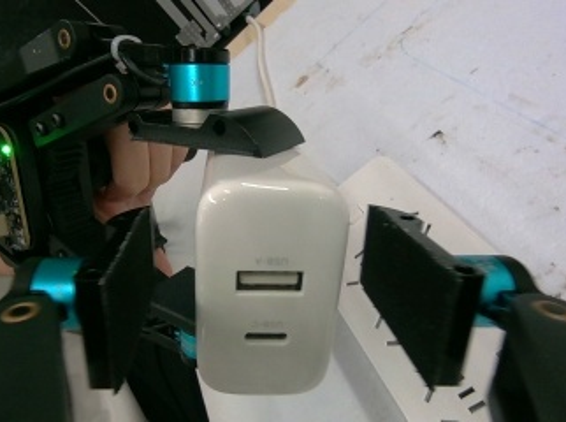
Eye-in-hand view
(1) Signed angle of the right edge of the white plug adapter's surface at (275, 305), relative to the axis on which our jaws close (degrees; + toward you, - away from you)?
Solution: 0
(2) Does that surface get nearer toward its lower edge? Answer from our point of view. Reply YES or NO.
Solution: NO
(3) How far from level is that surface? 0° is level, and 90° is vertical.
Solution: 60°
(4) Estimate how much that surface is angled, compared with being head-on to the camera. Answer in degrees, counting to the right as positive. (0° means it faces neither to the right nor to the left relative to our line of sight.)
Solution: 9
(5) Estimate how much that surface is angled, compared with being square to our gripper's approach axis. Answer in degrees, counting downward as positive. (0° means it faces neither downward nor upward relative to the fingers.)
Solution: -2
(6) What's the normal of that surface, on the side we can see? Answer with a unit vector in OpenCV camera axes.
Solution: [0.16, 0.28, -0.95]
